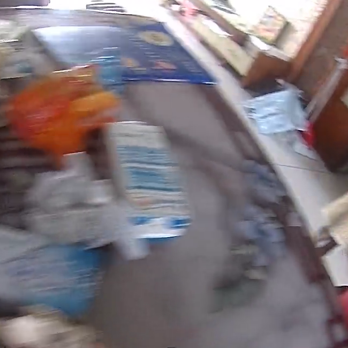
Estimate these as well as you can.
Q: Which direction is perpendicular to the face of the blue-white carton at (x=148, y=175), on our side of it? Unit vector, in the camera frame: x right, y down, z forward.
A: x=0.38, y=-0.66, z=-0.65
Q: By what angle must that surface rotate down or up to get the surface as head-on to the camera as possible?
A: turn it 44° down
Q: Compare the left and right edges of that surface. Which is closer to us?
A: left
